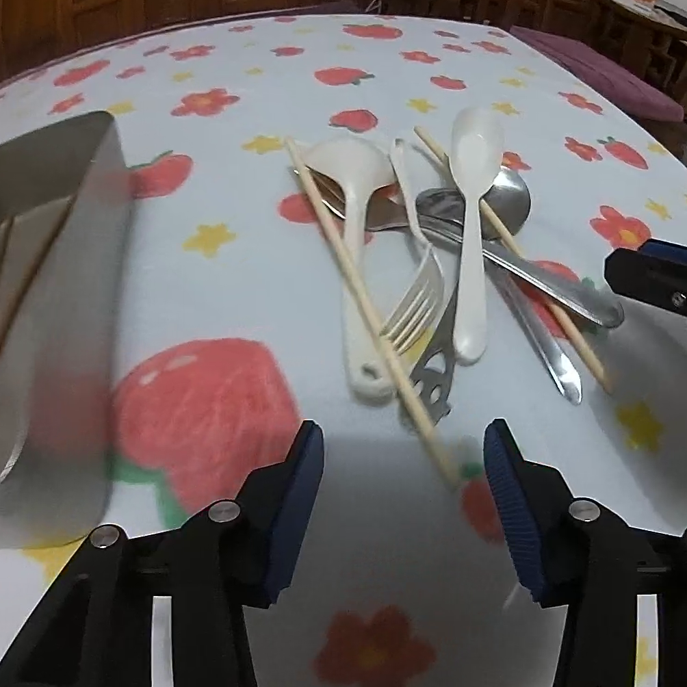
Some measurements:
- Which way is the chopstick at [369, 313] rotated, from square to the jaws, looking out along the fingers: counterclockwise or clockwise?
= counterclockwise
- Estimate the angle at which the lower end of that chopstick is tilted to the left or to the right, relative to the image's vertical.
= to the right by 26 deg
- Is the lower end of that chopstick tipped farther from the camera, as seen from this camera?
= no
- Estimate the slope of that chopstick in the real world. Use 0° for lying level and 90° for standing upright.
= 5 deg
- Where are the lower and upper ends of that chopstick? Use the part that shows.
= [454, 487] and [287, 137]
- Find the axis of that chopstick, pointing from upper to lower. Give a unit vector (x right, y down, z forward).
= [0.36, 0.83, -0.44]
